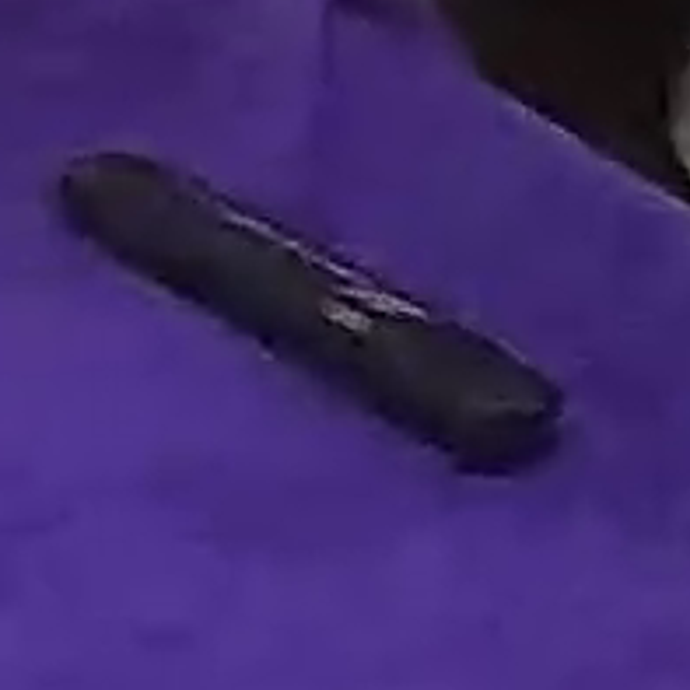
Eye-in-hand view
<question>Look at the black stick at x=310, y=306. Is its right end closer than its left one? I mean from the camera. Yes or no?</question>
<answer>Yes</answer>
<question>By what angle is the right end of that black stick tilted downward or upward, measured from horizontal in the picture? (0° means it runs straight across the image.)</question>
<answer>Downward by 30 degrees</answer>
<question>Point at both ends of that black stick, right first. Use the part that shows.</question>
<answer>x=550, y=454 and x=61, y=173</answer>
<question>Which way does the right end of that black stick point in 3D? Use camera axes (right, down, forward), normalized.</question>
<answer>x=0.73, y=0.43, z=-0.53</answer>
